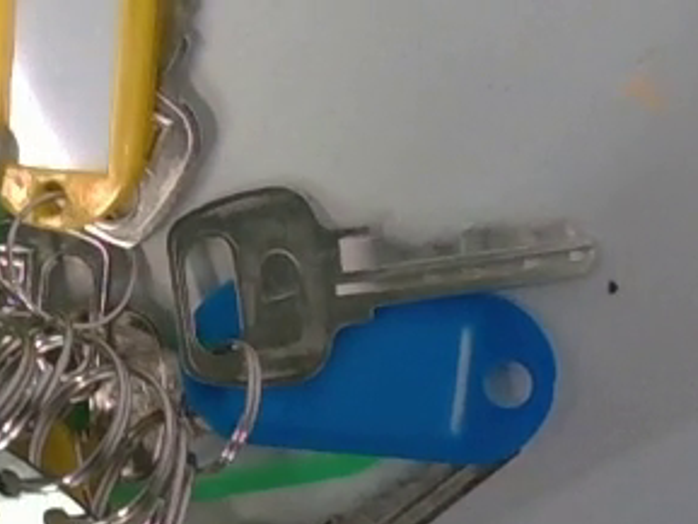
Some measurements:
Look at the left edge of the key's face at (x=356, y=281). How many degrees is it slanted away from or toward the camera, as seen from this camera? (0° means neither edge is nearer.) 4 degrees toward
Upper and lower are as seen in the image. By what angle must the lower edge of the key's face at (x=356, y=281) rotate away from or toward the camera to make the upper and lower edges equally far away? Turn it 8 degrees away from the camera
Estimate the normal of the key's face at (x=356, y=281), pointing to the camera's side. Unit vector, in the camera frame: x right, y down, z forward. x=0.07, y=-0.15, z=-0.99
